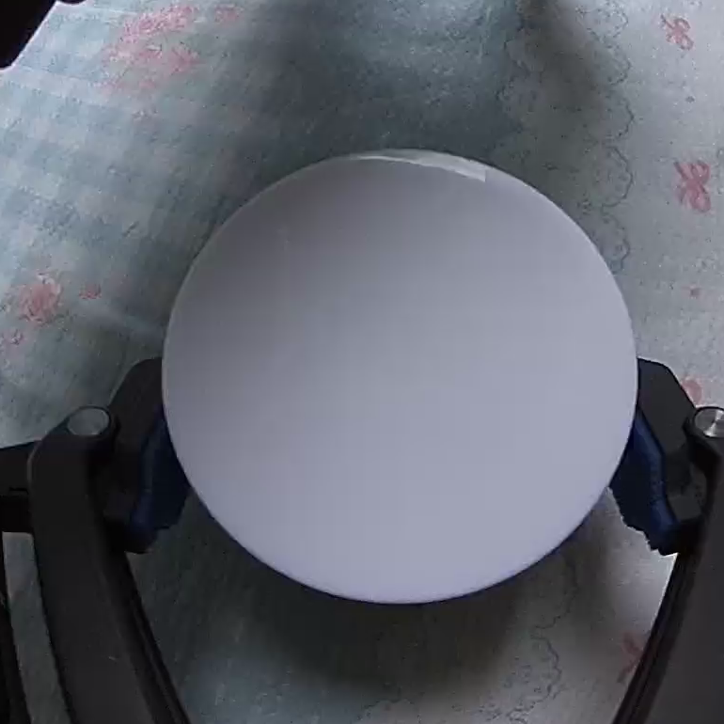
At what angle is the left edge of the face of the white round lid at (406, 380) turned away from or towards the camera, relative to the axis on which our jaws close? Away from the camera by 1°
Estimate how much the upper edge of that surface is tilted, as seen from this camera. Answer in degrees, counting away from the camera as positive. 6
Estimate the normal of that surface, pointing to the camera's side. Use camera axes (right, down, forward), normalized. x=-0.07, y=-0.14, z=-0.99
